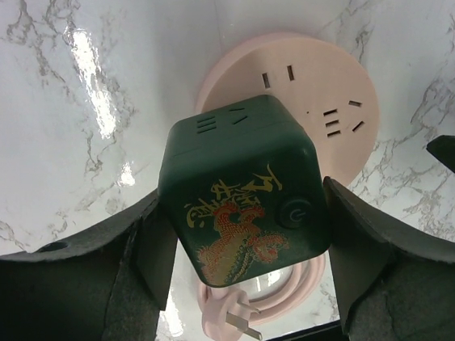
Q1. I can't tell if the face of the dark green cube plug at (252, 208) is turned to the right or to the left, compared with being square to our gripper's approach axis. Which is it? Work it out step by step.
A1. Normal (right, down, forward): x=0.06, y=0.47, z=-0.88
Fingers: x=0.05, y=-0.81, z=0.58
Result: right

